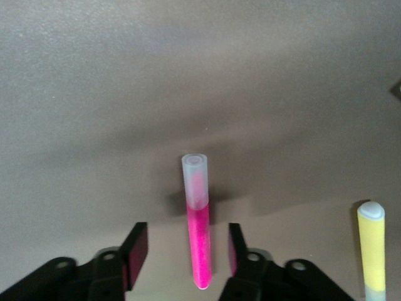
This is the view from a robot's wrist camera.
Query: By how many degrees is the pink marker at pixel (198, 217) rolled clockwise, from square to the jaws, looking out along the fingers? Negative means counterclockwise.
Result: -1
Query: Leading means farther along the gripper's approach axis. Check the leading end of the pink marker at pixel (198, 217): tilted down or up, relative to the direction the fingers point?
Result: Down.
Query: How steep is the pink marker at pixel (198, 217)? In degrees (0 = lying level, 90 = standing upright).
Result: 2°.
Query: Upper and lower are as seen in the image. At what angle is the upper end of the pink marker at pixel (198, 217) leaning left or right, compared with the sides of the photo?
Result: 4° left.
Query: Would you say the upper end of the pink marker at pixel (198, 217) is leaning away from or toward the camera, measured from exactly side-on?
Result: Toward.
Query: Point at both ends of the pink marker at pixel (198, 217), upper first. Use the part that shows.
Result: (194, 153) and (202, 289)
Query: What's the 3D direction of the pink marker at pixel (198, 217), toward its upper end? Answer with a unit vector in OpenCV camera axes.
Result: (-0.04, -0.88, -0.47)
